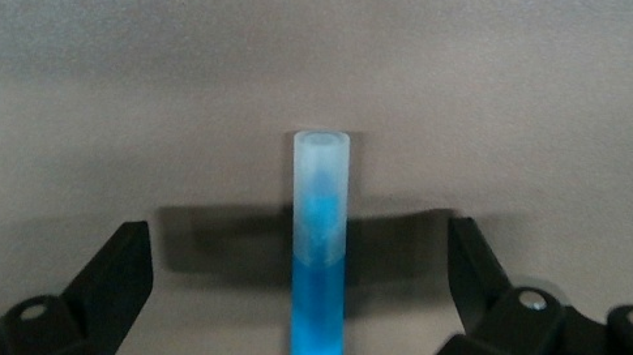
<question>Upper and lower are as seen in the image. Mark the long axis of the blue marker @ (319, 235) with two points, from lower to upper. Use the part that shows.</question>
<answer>(316, 354) and (321, 132)</answer>
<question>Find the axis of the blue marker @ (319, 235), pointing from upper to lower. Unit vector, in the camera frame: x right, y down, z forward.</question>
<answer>x=-0.01, y=0.94, z=0.33</answer>
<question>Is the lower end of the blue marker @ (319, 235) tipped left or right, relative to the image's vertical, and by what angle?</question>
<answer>1 degree left</answer>
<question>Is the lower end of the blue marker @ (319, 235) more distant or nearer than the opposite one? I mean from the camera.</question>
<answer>more distant</answer>
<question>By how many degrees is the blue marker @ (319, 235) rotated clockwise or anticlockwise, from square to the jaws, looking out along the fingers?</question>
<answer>2 degrees clockwise</answer>
